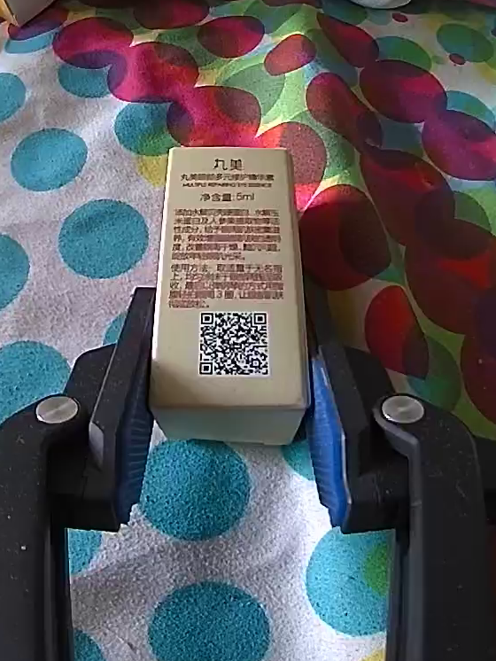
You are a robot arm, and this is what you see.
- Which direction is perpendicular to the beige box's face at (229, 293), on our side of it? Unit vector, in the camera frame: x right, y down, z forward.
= x=0.01, y=-0.34, z=-0.94
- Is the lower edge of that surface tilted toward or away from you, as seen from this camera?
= Toward
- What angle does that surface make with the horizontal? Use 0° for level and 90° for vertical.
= 3°
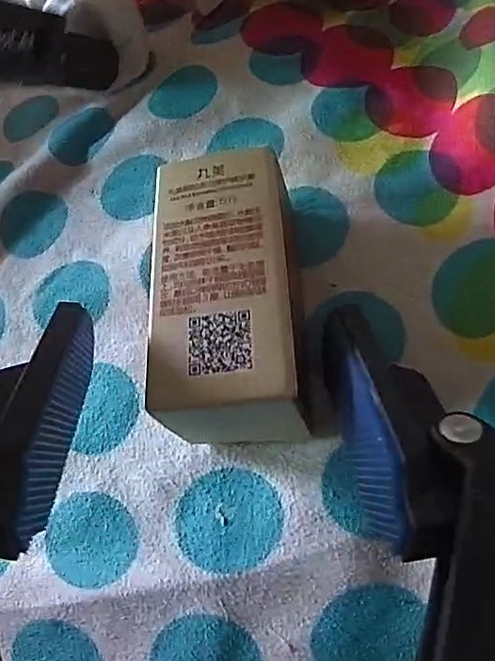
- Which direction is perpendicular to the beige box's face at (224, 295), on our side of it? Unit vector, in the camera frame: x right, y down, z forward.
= x=-0.23, y=-0.37, z=-0.90
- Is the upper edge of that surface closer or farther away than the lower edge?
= Farther away
